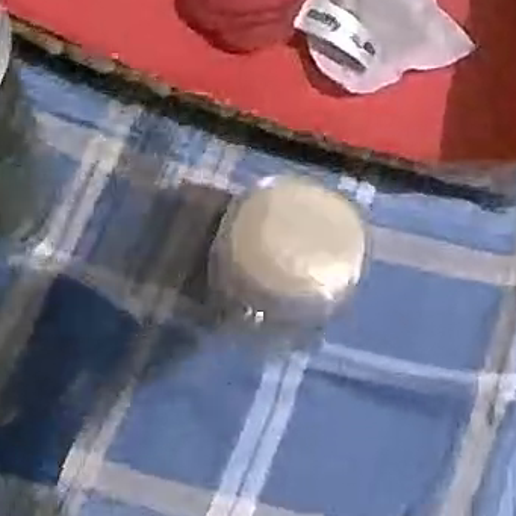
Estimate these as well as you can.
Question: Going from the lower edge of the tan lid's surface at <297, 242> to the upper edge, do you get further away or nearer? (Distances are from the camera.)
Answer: further away

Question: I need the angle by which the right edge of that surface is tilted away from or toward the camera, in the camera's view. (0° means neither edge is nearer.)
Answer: 5° away

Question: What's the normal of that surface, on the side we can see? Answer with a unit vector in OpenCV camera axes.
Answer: x=0.04, y=-0.24, z=-0.97

